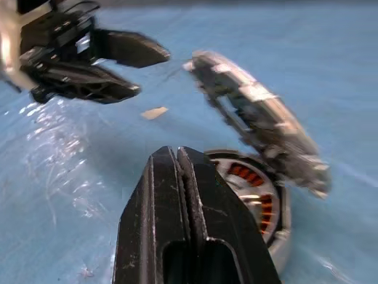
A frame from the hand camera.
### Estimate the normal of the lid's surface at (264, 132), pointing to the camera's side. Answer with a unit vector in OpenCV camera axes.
x=-0.77, y=0.62, z=-0.15

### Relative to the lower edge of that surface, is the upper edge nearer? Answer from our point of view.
Yep

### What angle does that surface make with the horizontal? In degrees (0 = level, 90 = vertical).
82°

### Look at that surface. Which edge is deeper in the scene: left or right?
The left edge

